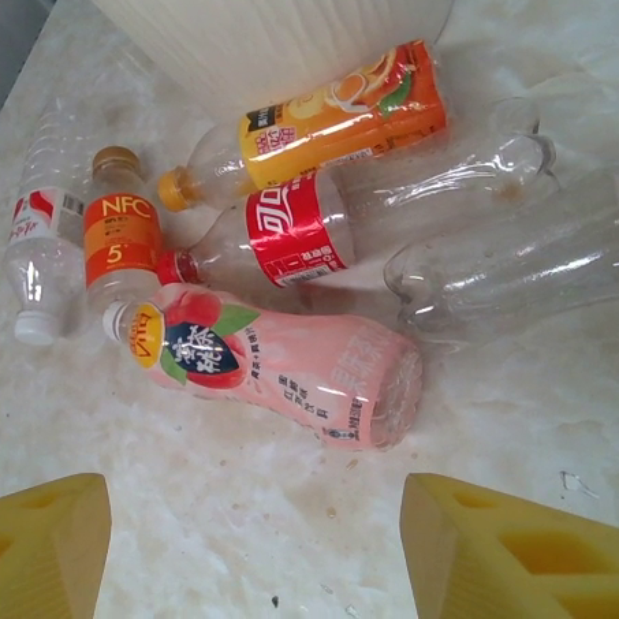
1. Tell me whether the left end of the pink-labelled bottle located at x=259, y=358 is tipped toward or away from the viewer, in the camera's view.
away from the viewer
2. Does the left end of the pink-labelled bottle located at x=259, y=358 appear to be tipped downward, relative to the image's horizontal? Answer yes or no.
no
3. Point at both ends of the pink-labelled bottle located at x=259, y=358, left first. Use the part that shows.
x=103, y=316 and x=418, y=401
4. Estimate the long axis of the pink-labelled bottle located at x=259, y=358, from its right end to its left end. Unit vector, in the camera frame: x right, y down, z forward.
[-0.88, -0.17, 0.45]
